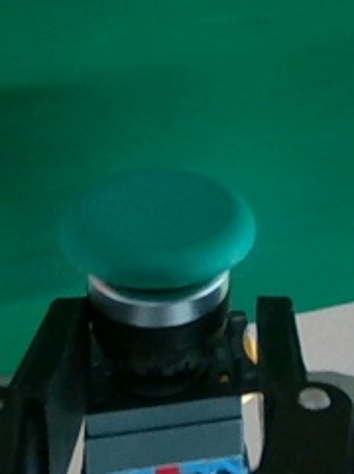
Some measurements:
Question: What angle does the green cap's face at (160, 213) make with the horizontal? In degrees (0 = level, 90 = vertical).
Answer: 84°

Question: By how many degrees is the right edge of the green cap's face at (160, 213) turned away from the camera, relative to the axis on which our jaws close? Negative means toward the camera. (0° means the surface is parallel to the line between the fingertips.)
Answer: 1

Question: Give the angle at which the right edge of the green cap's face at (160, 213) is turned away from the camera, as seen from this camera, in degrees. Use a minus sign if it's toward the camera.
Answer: -4

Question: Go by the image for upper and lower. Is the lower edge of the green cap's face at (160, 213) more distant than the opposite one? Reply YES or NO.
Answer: NO

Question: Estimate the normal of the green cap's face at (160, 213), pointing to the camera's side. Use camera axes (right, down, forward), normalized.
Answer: (-0.03, -0.80, -0.60)

